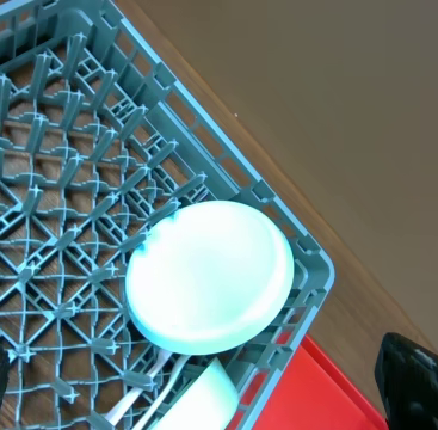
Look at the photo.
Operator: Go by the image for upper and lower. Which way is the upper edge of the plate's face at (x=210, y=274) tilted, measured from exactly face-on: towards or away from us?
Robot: Away.
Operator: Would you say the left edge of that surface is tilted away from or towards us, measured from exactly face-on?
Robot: Away.
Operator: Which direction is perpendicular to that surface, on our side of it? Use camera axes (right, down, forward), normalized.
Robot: (-0.26, -0.64, -0.73)
